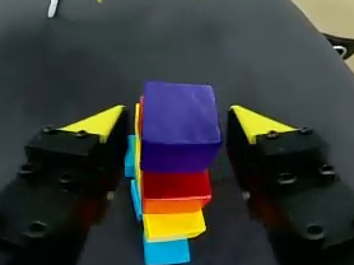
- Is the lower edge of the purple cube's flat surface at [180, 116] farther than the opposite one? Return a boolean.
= false
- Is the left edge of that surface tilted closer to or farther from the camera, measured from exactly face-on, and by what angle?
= 6° closer
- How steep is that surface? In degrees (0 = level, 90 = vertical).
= 3°
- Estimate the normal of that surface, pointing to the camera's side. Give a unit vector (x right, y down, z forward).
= x=0.08, y=-0.51, z=-0.85
